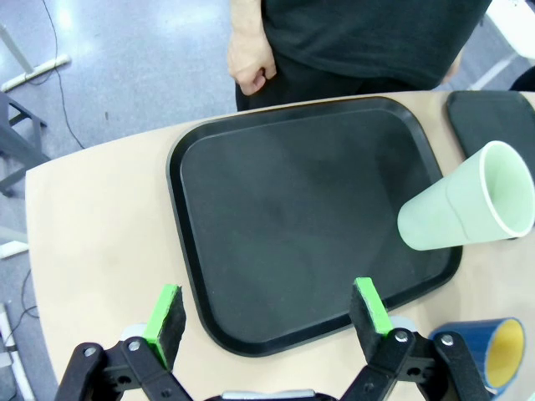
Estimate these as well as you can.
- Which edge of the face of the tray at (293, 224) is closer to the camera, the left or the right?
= left
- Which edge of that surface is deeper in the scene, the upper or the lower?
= upper
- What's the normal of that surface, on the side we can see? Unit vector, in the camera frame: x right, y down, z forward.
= [0.14, -0.27, -0.95]
